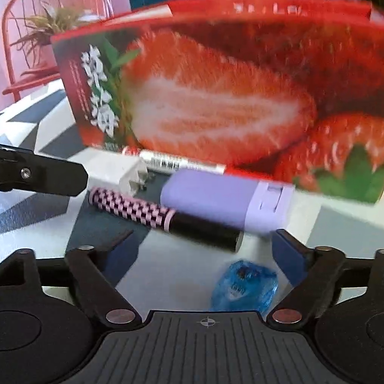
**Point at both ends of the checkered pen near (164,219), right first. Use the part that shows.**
(241,242) and (89,193)

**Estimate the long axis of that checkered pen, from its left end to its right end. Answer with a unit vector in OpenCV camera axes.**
[0.88, 0.22, -0.42]

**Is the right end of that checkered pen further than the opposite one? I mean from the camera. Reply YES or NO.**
NO

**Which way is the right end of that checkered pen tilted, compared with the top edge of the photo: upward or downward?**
Down

